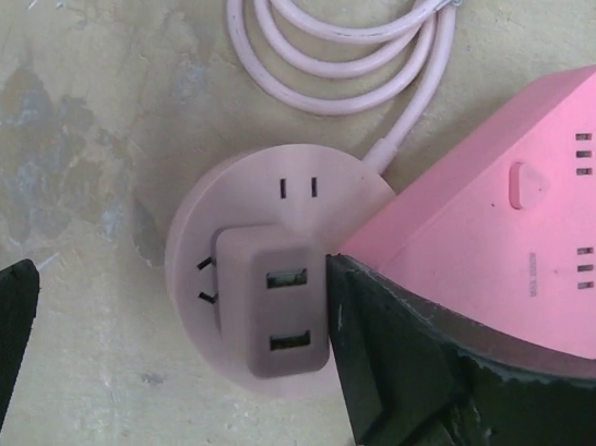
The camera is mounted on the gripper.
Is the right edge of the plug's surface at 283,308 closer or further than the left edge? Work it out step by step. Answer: Normal (right, down, forward): x=0.19, y=0.07, z=-0.98
Result: further
